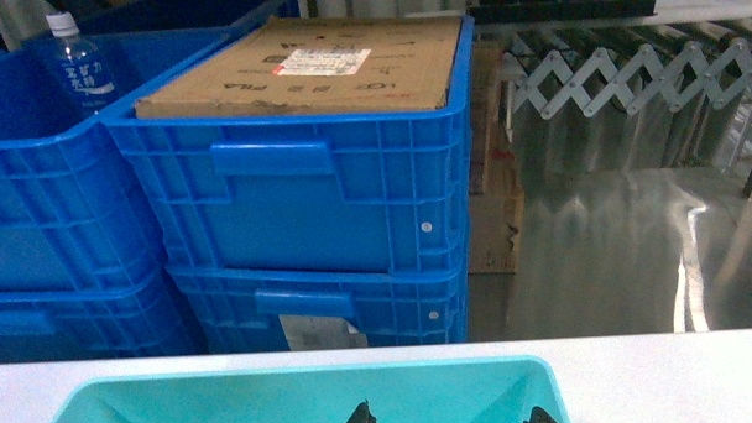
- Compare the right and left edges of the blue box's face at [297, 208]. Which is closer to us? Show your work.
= Normal (right, down, forward): (-0.16, 0.50, -0.85)
Result: Right
